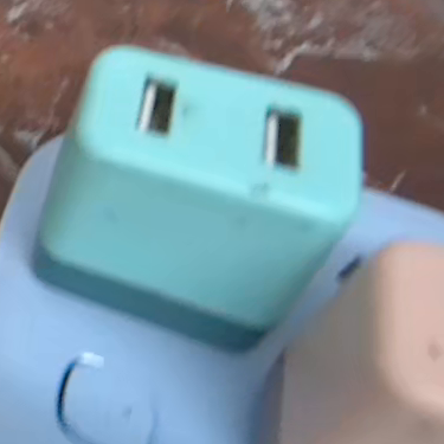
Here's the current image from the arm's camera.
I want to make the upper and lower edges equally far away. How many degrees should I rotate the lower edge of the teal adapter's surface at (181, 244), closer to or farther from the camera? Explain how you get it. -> Normal (right, down, forward): [-0.11, 0.76, -0.64]
Result: Turn it closer to the camera by 51 deg.
